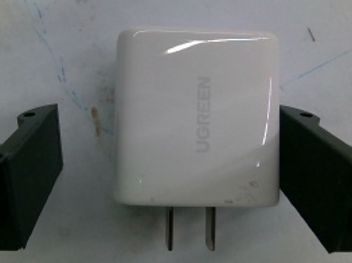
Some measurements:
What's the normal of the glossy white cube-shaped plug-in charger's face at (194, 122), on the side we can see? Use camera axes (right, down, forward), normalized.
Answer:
(0.15, -0.01, -0.99)
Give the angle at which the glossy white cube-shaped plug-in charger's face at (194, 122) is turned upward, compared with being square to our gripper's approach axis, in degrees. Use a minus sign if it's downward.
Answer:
21
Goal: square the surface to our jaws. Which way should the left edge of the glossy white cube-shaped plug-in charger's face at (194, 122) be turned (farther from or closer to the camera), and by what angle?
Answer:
turn it 1 degree farther from the camera
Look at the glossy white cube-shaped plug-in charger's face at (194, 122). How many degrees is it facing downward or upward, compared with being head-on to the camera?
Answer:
2 degrees upward
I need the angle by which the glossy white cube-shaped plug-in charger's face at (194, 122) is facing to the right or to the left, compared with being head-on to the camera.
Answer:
12 degrees to the right
